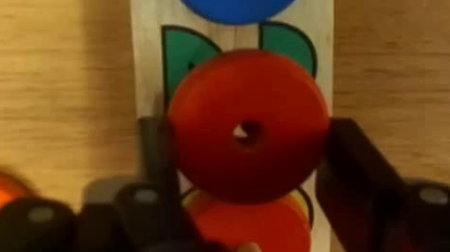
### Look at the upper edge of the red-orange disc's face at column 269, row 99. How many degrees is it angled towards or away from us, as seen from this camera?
11° towards

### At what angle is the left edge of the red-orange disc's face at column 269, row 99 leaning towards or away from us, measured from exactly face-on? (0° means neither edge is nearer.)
10° towards

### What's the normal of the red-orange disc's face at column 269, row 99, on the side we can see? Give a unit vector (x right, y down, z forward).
(0.11, 0.22, -0.97)

